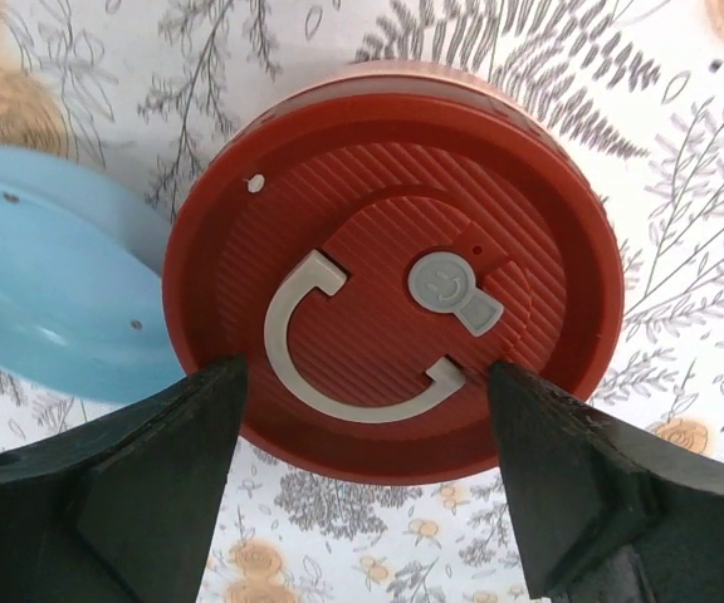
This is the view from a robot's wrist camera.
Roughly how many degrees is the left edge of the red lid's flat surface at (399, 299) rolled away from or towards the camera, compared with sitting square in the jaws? away by 2 deg
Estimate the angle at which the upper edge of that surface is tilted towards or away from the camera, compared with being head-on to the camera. towards by 30 deg
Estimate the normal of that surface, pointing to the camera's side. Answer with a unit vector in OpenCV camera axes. (-0.04, 0.50, -0.86)
